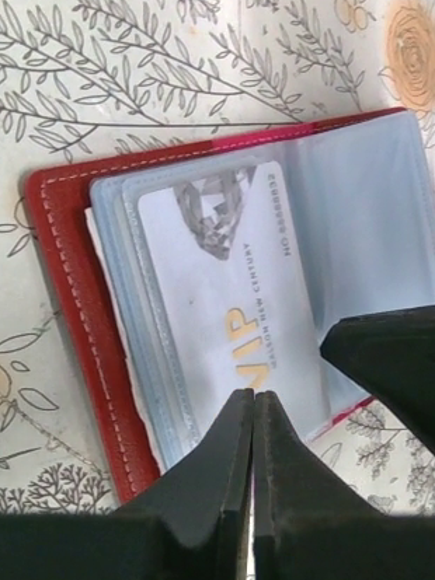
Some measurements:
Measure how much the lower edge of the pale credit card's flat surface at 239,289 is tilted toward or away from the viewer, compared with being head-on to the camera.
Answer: 0 deg
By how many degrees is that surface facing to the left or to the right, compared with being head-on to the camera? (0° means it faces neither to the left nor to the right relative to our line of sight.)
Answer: right by 43 deg
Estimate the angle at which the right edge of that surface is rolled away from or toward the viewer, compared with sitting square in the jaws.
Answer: away by 45 deg
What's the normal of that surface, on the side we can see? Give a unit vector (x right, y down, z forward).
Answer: [0.66, 0.00, -0.75]
